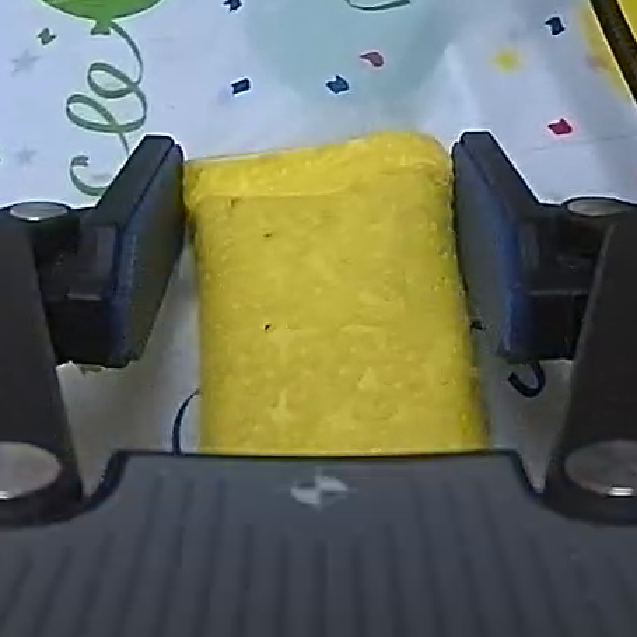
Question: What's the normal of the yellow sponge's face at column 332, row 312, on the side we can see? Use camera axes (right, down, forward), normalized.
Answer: x=-0.09, y=-0.29, z=-0.95

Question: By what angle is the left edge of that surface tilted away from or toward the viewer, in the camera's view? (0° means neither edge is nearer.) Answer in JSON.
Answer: {"direction": "away", "degrees": 5}

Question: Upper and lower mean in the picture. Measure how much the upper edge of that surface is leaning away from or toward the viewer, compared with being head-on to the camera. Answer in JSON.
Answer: {"direction": "away", "degrees": 17}

